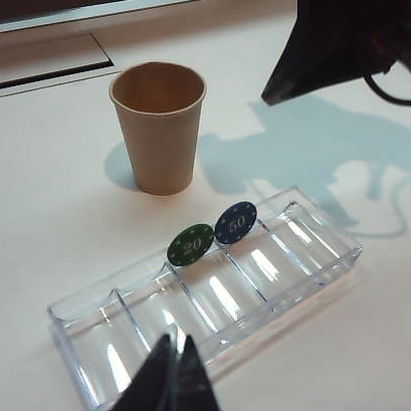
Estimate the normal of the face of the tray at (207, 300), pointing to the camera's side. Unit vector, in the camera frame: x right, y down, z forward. (0.02, -0.70, -0.71)
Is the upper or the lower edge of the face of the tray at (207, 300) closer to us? the lower edge
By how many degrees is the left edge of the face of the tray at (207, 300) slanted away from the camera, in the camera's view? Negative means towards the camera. -2
